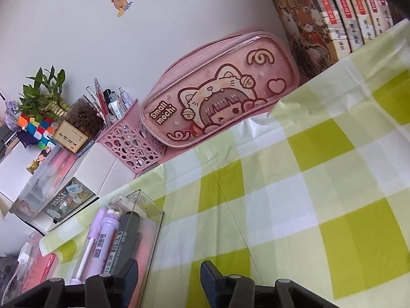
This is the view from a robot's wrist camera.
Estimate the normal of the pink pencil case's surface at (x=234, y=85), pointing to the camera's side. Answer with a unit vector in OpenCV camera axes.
x=-0.01, y=0.52, z=-0.86
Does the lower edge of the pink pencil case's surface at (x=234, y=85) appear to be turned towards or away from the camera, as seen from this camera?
Away.
